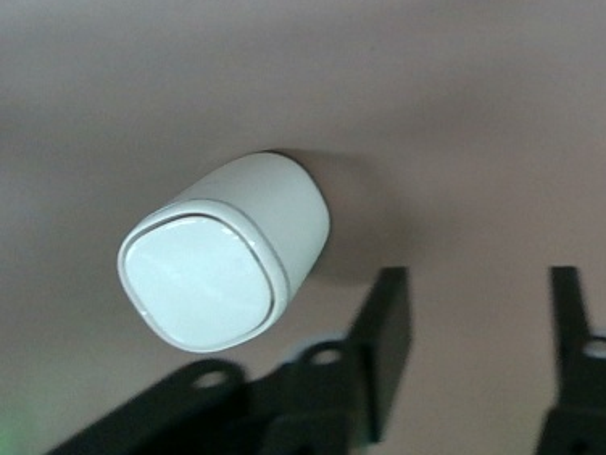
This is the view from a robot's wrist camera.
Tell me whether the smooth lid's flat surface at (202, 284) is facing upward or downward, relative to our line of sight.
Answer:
down
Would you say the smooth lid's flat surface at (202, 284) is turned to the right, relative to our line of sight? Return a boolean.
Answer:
false
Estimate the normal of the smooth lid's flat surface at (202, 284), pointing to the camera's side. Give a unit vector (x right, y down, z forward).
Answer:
[-0.34, 0.50, -0.80]
